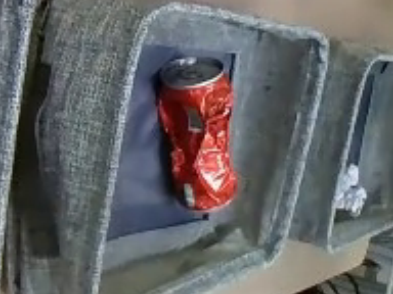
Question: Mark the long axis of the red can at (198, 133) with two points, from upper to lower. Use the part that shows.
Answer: (188, 57) and (209, 210)

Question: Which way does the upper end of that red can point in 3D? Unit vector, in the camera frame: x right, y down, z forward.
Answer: (-0.12, -0.86, -0.50)

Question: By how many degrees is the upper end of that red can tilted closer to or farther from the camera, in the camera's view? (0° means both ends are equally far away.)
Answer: closer to the camera by 29 deg

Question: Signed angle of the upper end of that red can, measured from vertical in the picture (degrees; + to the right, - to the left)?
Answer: -8

